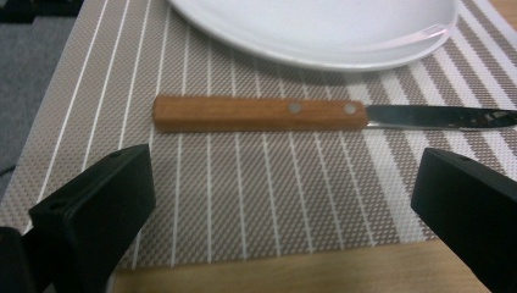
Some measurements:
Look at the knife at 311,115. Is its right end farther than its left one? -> yes
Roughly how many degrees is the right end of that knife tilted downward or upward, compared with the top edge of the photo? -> 1 degree down
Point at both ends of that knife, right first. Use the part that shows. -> 516,119 and 152,112
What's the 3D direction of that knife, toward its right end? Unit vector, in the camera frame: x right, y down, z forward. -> x=0.97, y=-0.01, z=0.24
